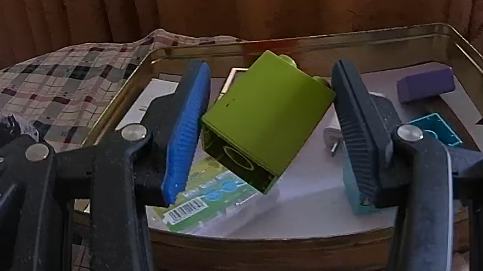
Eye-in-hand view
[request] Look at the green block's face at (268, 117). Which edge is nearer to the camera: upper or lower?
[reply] the lower edge
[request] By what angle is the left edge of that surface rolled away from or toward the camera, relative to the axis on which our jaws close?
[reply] toward the camera by 4°
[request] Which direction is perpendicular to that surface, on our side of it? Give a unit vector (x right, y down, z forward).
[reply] x=0.00, y=-0.20, z=-0.98
